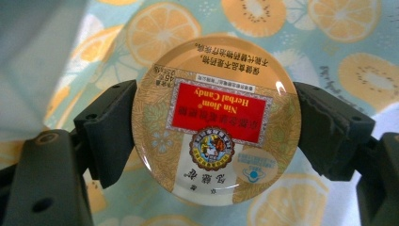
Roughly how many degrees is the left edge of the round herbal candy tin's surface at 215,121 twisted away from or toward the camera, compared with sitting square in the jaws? 3 degrees toward the camera
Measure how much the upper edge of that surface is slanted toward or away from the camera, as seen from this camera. 2 degrees toward the camera
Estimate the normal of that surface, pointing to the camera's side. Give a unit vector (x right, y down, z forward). [0.06, 0.00, -1.00]
